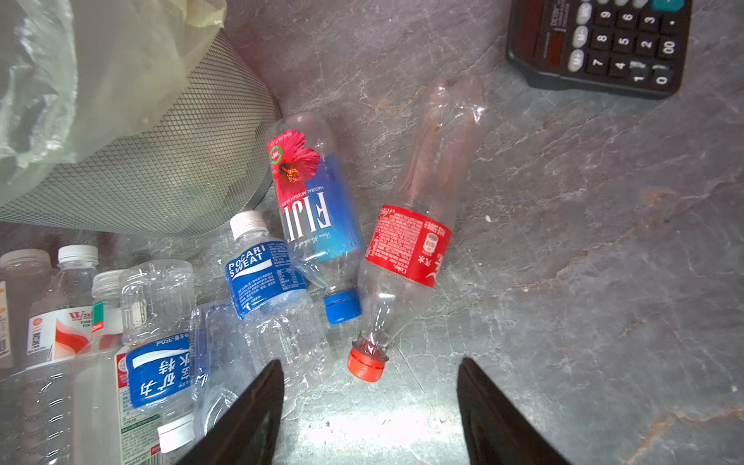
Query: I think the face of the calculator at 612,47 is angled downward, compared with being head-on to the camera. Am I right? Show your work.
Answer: Normal (right, down, forward): [-0.10, -0.07, -0.99]
Result: no
